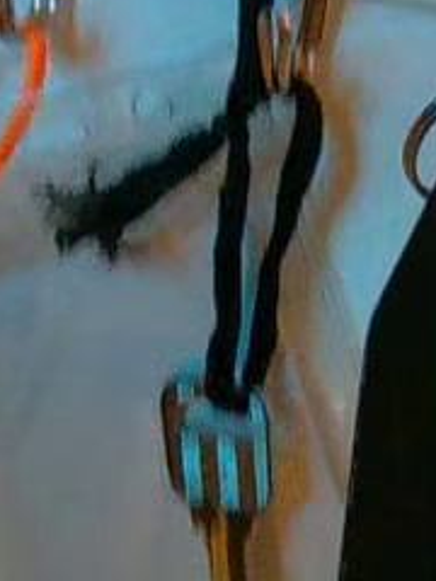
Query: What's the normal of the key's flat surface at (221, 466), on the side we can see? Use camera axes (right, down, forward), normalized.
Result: (-0.53, 0.28, -0.80)
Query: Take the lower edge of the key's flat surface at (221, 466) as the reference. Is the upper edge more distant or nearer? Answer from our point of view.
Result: nearer
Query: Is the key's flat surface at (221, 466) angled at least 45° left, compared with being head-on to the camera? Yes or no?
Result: no
